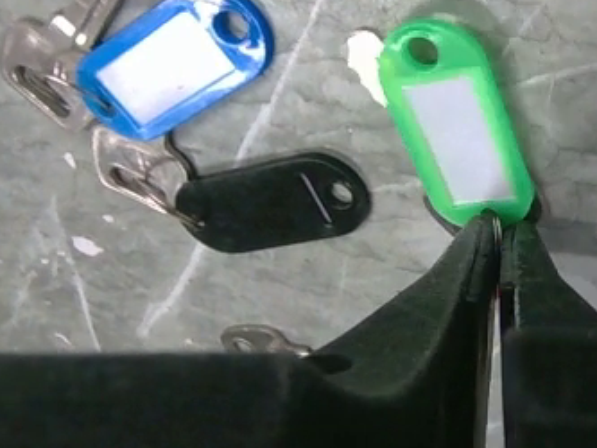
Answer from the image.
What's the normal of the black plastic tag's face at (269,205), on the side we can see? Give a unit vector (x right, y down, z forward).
(-0.39, 0.60, -0.70)
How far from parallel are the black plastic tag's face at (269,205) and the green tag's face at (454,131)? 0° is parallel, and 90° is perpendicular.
2°
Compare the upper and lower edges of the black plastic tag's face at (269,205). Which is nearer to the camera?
Upper
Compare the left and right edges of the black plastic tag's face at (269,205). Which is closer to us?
Right
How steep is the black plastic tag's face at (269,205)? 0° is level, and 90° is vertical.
3°
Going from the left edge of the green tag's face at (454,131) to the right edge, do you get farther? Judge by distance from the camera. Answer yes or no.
No
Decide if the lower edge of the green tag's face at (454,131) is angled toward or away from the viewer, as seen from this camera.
Away
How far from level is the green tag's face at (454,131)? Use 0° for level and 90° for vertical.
3°
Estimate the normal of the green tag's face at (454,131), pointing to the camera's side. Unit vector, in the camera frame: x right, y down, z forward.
(-0.39, 0.62, -0.68)
